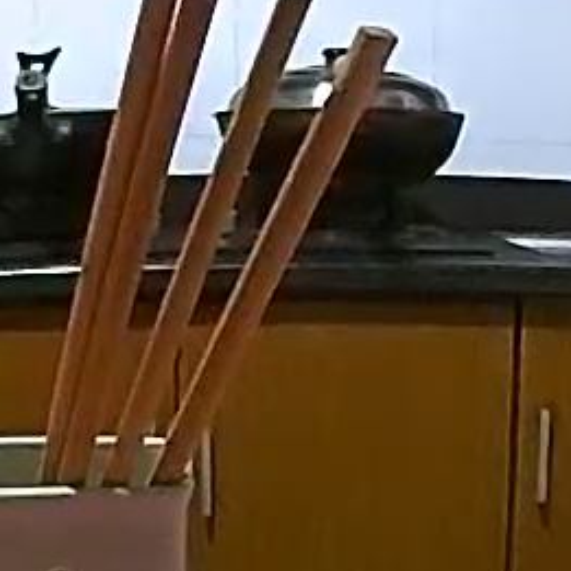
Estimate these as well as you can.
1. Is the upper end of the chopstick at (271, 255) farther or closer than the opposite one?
closer
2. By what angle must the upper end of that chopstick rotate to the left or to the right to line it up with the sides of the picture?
turn it 26° to the left
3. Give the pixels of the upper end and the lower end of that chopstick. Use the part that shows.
(382, 28) and (164, 484)
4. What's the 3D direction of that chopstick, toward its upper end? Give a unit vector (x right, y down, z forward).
[0.41, -0.86, -0.31]
